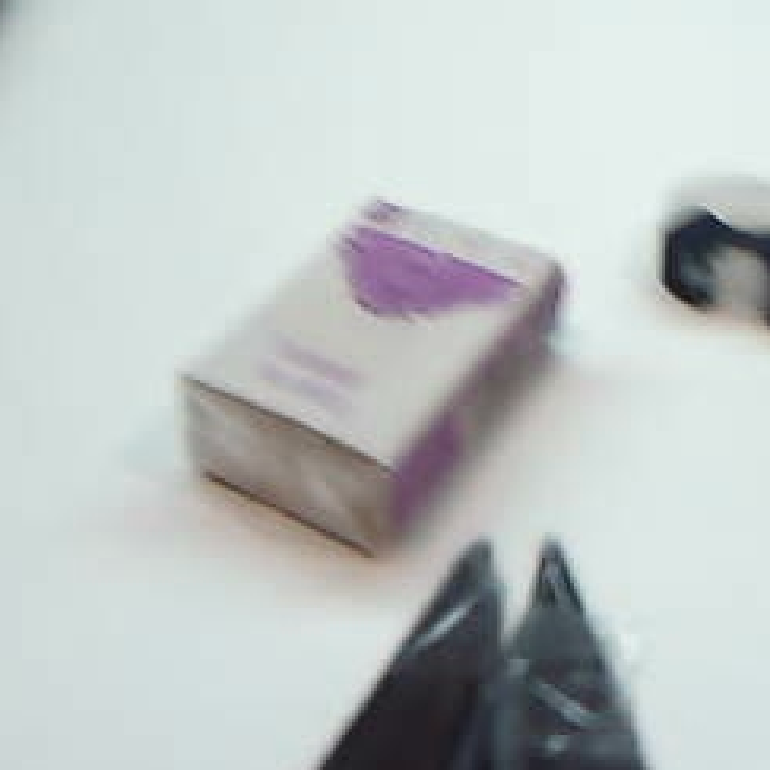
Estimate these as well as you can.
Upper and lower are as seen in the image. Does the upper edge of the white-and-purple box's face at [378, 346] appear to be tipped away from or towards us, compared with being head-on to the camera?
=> Away.
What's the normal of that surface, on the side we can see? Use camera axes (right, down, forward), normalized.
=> x=-0.04, y=-0.72, z=-0.69
